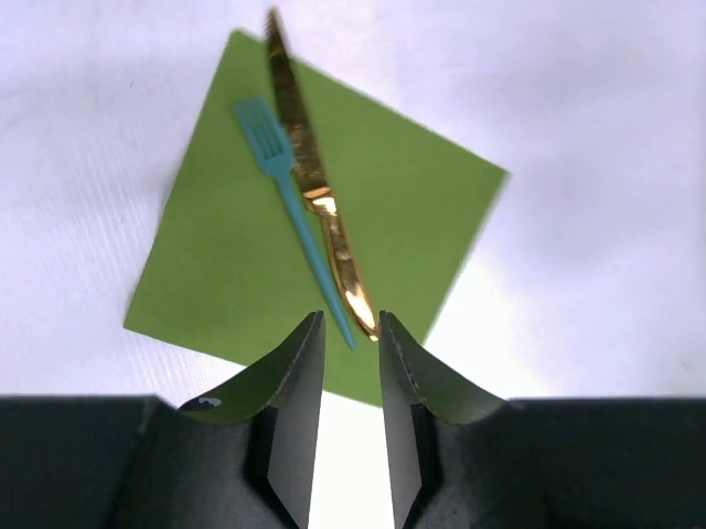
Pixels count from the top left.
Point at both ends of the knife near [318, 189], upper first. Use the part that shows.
[260, 12] and [369, 343]

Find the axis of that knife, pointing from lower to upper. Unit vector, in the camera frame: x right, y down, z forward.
x=-0.29, y=-0.91, z=-0.29

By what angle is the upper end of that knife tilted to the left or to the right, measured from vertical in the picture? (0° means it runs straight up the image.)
18° to the left.

